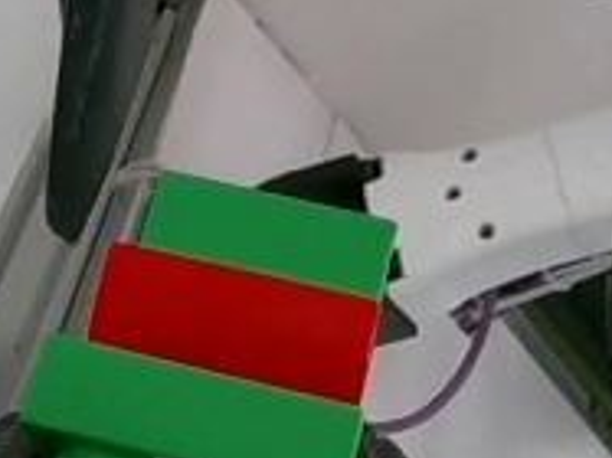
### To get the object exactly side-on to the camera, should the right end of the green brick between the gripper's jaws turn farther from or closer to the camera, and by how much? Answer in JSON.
{"turn": "farther", "degrees": 4}

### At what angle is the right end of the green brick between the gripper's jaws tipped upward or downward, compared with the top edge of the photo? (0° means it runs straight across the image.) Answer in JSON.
{"direction": "down", "degrees": 12}

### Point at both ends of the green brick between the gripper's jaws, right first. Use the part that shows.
(392, 261) and (145, 208)

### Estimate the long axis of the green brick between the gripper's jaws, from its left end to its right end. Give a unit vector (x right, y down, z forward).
x=0.98, y=0.21, z=-0.05

